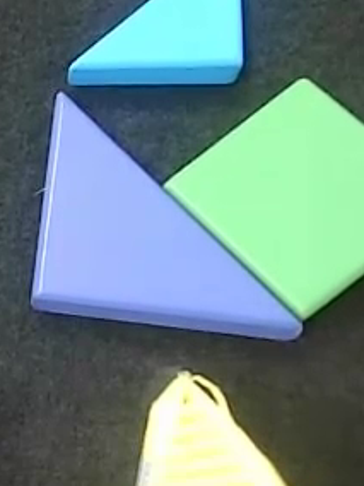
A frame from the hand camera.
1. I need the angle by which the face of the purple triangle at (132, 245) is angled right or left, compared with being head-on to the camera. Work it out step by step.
Normal (right, down, forward): (0.18, -0.35, -0.92)
Result: 8° right.
